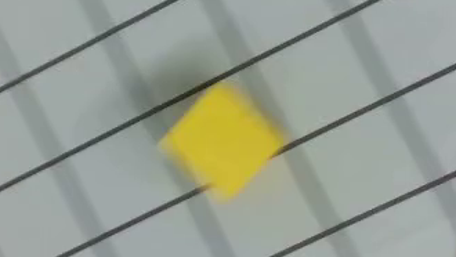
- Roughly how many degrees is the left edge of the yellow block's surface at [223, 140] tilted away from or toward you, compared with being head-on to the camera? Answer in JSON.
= {"direction": "away", "degrees": 7}
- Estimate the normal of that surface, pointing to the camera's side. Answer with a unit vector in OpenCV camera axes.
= [-0.12, -0.02, -0.99]
